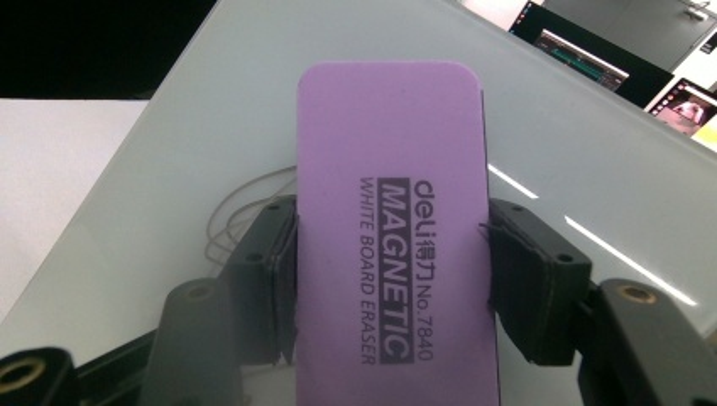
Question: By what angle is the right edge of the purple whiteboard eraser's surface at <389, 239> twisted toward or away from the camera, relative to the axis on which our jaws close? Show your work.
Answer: Normal (right, down, forward): (-0.03, -0.10, -0.99)
Line between the fingertips: (1.00, 0.01, 0.01)
Result: Toward by 2°.

